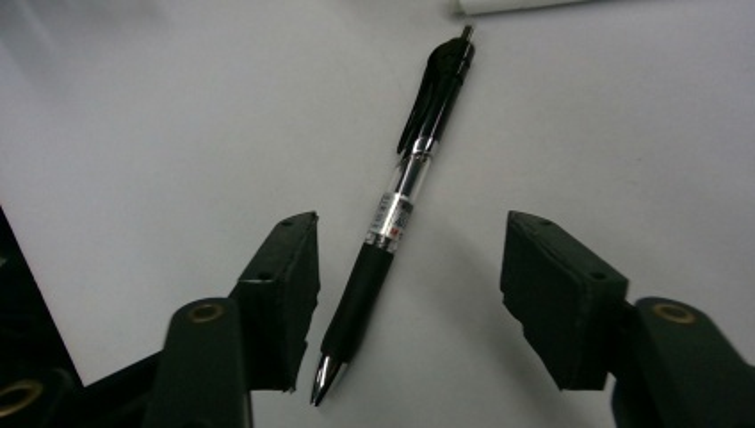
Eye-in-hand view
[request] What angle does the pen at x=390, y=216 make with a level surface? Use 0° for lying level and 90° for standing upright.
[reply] 2 degrees.
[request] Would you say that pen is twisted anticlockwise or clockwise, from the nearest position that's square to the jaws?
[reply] Clockwise.
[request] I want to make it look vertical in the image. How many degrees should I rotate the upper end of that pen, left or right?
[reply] Turn it left by 22 degrees.
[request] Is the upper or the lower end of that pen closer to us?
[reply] The lower end.
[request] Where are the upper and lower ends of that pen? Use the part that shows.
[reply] x=466, y=25 and x=315, y=405
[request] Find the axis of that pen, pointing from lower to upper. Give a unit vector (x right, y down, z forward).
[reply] x=0.37, y=-0.90, z=0.23
